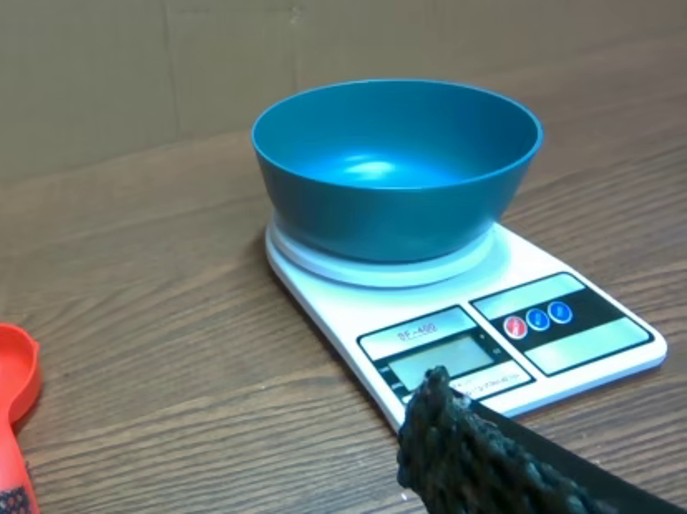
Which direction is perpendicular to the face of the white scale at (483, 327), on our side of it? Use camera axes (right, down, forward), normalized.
[0.10, -0.74, -0.66]
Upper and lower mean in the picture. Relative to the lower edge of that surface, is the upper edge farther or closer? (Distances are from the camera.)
Farther.
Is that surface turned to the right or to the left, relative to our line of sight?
To the right.
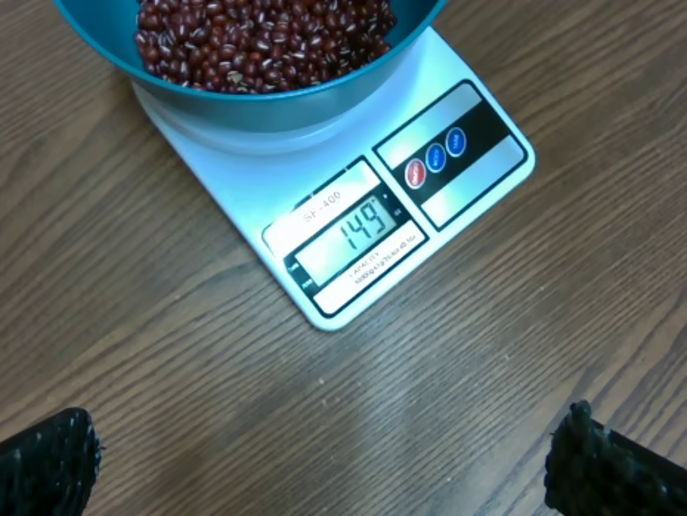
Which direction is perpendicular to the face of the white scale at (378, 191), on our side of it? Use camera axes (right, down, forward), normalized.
[0.09, -0.13, -0.99]
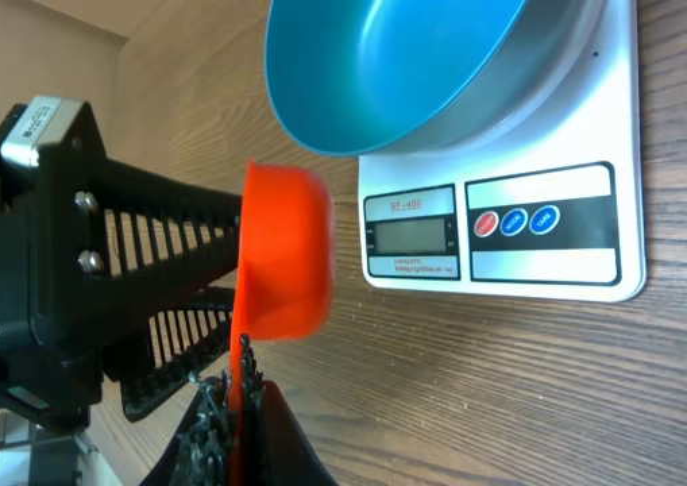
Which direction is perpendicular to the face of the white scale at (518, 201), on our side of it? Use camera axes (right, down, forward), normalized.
[-0.68, 0.02, -0.73]
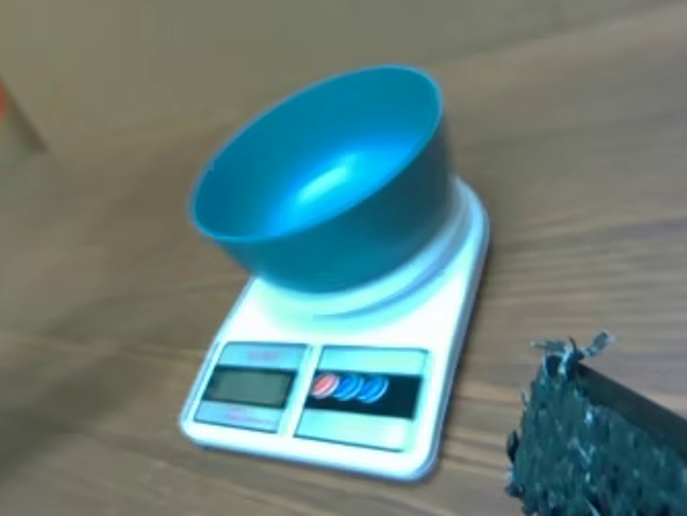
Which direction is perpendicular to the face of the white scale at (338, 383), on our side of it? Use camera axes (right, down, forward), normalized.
[-0.43, -0.63, -0.64]
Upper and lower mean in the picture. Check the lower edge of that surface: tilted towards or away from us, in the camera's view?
Towards us.
